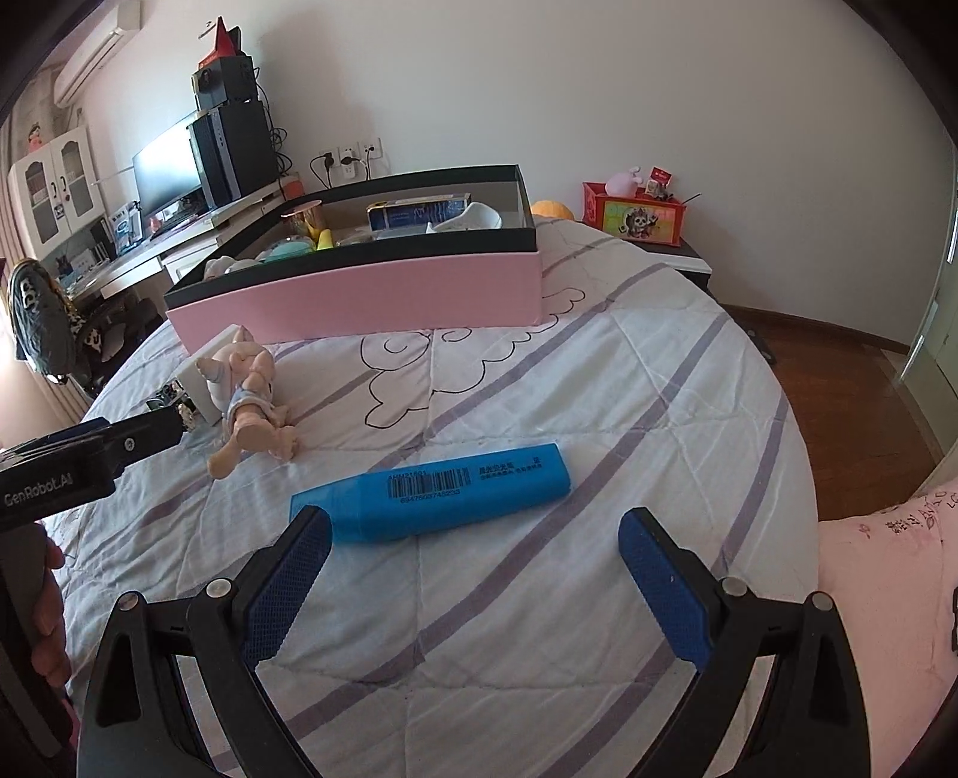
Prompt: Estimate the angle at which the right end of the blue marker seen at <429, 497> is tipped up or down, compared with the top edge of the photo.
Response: 11° up

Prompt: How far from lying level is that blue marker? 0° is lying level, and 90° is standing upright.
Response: 3°

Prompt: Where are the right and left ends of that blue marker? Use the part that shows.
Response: <567, 467> and <290, 519>

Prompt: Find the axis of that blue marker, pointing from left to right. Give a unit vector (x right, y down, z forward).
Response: [0.97, -0.18, 0.13]

